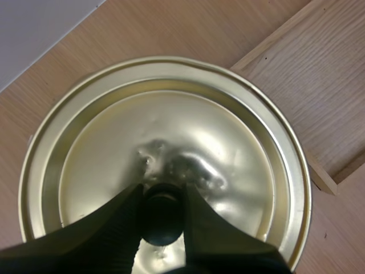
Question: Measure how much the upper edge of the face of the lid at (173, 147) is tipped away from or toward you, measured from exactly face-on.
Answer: Toward by 6°

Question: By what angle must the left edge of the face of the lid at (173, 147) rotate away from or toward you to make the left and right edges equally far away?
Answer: Turn it toward me by 3°

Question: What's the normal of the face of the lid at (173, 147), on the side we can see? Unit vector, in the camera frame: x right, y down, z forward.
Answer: x=-0.01, y=0.05, z=-1.00

